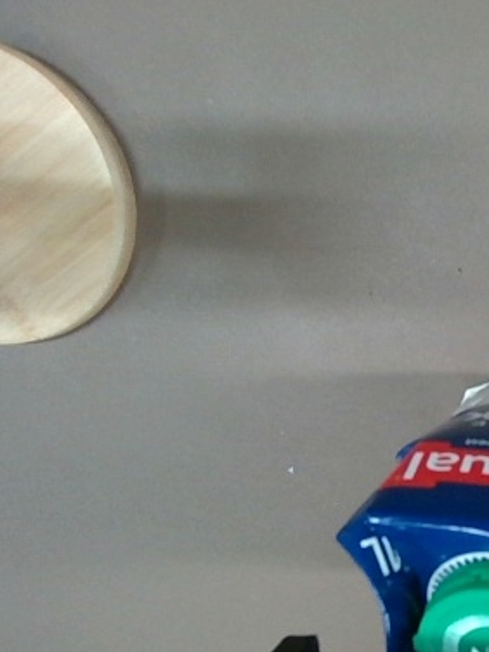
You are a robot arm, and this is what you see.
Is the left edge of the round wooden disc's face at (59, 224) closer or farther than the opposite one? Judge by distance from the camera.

farther

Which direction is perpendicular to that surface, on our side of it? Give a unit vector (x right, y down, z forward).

x=-0.38, y=0.11, z=-0.92

